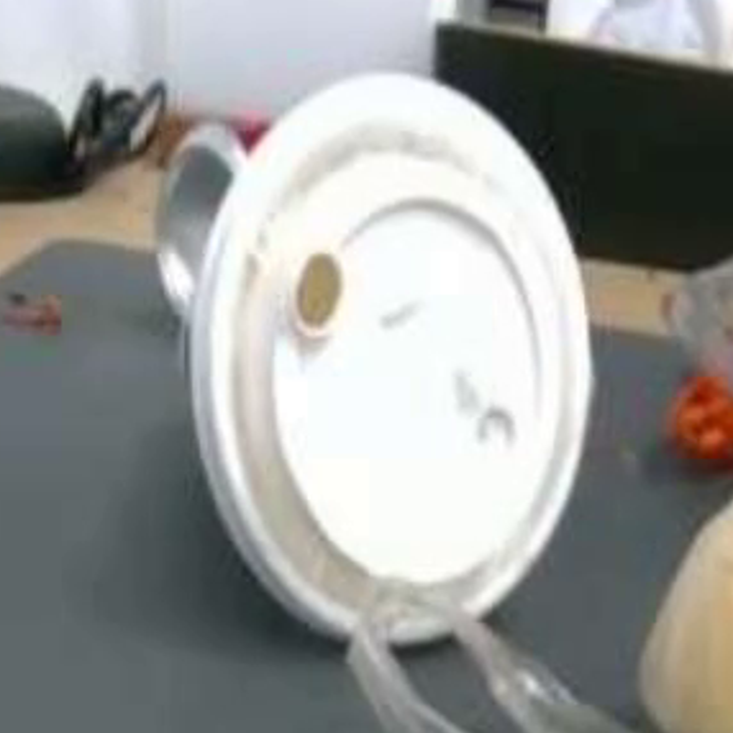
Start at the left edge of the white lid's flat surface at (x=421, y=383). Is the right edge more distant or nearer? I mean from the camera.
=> More distant
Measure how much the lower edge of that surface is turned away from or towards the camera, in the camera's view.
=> 4 deg towards
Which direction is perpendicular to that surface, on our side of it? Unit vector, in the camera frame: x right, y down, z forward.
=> x=0.32, y=-0.08, z=-0.94
